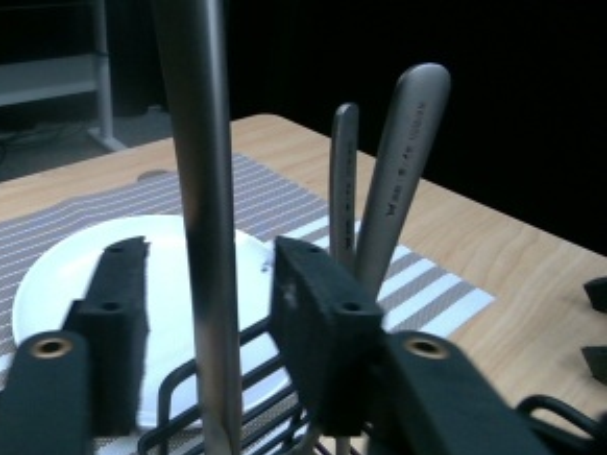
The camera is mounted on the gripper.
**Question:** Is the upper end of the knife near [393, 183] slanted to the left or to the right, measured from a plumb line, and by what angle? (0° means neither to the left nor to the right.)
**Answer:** 4° to the left.

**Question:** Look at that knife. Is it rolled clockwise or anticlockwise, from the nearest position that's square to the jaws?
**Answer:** Clockwise.

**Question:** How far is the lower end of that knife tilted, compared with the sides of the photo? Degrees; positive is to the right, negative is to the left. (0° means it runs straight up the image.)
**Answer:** -17

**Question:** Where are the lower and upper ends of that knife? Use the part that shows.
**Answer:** [360, 291] and [431, 63]

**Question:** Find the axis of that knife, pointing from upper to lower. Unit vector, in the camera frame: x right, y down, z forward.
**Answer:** (-0.23, 0.95, 0.22)

